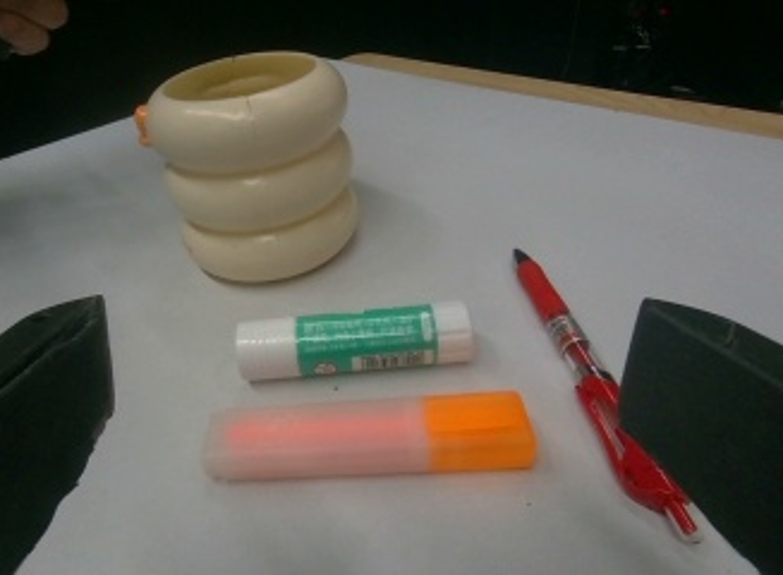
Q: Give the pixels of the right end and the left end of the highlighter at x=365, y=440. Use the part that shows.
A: x=534, y=430 and x=204, y=449
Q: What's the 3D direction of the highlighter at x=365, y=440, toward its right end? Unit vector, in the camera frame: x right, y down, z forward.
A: (1.00, -0.09, 0.03)
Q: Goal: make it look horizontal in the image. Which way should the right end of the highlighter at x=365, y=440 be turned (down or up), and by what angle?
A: Turn it down by 3 deg
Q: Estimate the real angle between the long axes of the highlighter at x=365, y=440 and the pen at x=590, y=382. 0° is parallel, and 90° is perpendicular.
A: 88 deg
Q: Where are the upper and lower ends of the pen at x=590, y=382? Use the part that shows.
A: x=518, y=248 and x=679, y=545
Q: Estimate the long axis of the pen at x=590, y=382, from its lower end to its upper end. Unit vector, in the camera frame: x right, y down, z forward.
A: (-0.11, -0.62, 0.78)
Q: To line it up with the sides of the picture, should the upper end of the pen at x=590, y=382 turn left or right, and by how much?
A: Turn it right by 28 deg
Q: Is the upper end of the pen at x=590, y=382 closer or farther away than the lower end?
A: Farther away
